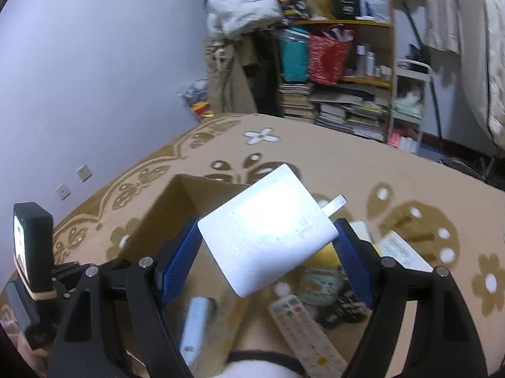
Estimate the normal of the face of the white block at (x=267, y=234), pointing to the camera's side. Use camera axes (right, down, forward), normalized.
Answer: (-0.17, -0.27, -0.95)
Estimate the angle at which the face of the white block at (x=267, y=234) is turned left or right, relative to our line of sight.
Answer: 6 degrees left
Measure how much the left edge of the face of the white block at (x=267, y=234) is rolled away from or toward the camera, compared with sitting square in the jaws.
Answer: 6 degrees away
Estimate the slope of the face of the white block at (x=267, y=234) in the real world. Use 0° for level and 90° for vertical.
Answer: 30 degrees
